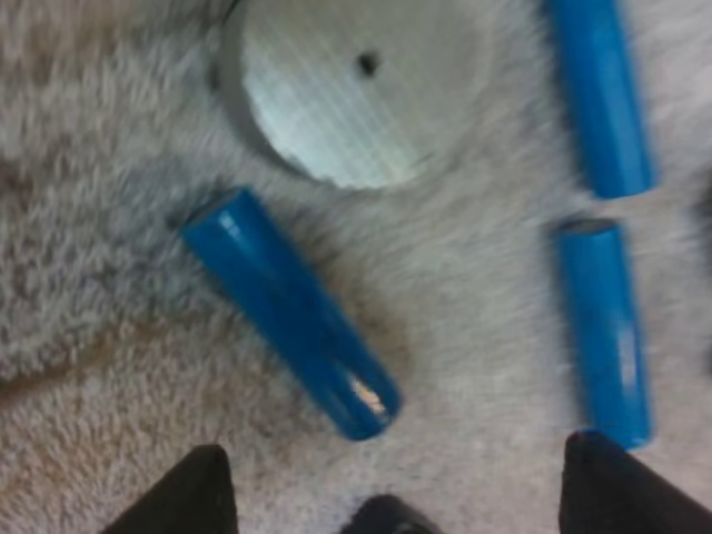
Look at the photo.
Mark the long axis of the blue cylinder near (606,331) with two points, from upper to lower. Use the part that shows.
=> (583,220) and (630,447)
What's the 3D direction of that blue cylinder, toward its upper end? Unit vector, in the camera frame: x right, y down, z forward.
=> [-0.27, -0.94, -0.21]
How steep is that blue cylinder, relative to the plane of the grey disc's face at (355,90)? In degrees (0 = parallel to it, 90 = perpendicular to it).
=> 1 deg
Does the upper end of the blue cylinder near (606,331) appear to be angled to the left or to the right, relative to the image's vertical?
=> left
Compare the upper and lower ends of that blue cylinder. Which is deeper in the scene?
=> lower
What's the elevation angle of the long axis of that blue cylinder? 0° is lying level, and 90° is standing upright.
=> 2 deg
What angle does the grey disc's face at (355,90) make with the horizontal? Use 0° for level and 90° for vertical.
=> 1 deg
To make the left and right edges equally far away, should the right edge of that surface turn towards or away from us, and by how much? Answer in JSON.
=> {"turn": "towards", "degrees": 21}
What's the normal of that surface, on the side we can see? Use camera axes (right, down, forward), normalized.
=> [0.35, 0.12, -0.93]
